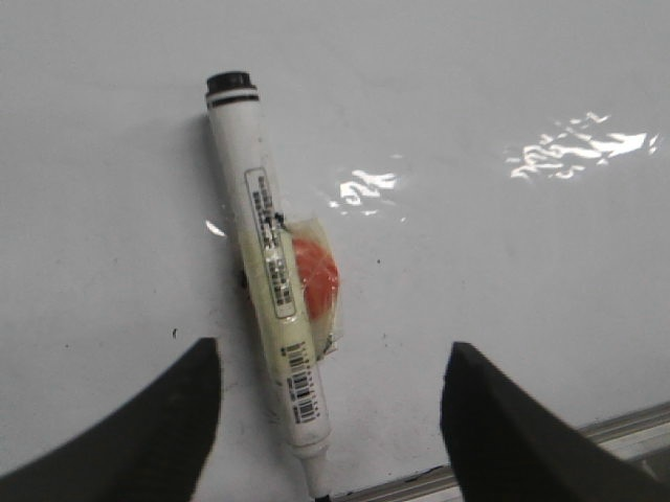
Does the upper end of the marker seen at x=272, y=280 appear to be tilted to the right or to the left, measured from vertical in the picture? left
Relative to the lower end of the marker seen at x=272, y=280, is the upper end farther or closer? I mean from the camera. closer
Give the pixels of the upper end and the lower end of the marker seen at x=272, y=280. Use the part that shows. x=223, y=73 and x=323, y=500
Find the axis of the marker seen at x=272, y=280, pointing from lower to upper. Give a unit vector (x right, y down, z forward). (-0.22, -0.97, -0.12)
